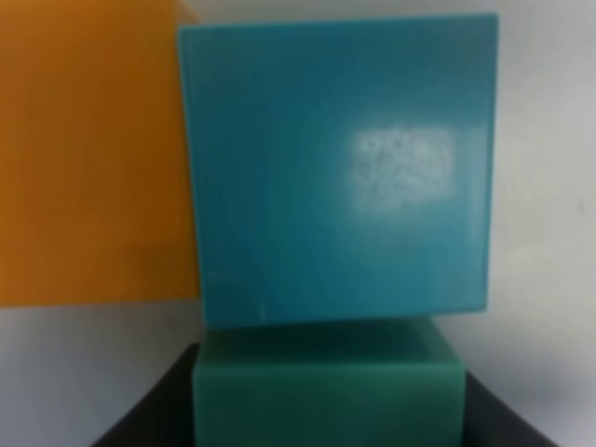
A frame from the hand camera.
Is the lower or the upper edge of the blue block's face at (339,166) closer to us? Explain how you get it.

Normal (right, down, forward): (0.04, 0.24, -0.97)
Result: upper

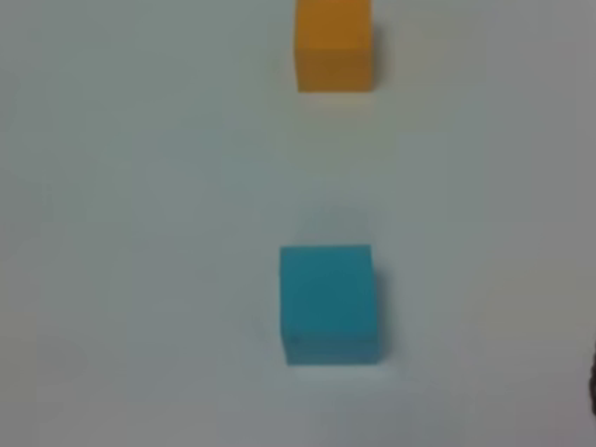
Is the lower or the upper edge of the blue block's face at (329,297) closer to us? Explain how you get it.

Normal (right, down, forward): (-0.04, -0.41, -0.91)
Result: lower

